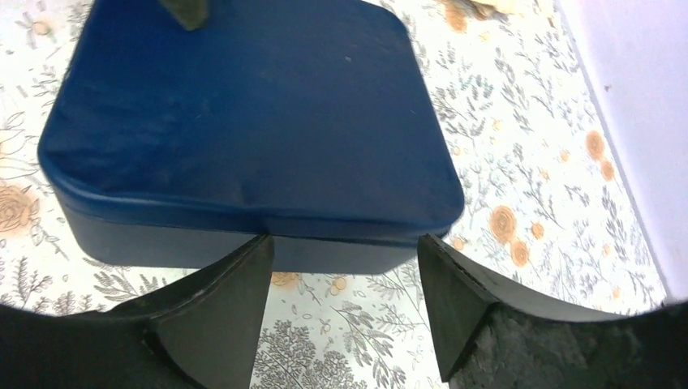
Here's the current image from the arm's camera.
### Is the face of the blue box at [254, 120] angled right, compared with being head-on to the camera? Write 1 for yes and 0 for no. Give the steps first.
Normal (right, down, forward): x=0.34, y=-0.51, z=-0.79
Result: 1

